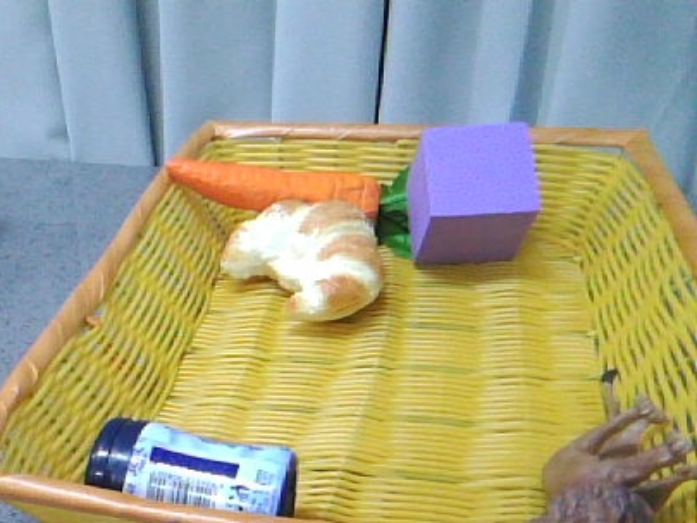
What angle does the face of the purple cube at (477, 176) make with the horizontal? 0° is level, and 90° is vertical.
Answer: 37°
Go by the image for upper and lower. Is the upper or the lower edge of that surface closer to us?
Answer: lower
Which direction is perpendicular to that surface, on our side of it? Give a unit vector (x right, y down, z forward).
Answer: [0.05, -0.43, -0.90]
